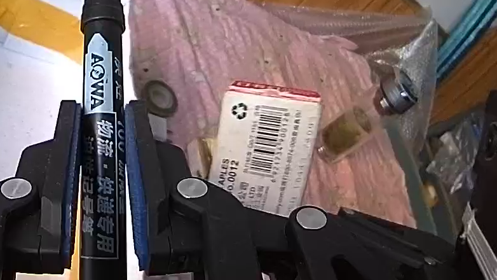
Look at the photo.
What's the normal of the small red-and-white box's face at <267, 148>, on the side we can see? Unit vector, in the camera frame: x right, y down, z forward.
(-0.08, 0.20, -0.98)
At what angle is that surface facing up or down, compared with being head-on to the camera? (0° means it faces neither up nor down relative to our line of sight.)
13 degrees down
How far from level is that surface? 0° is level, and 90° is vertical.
65 degrees
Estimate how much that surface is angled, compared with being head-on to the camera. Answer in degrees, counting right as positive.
-2
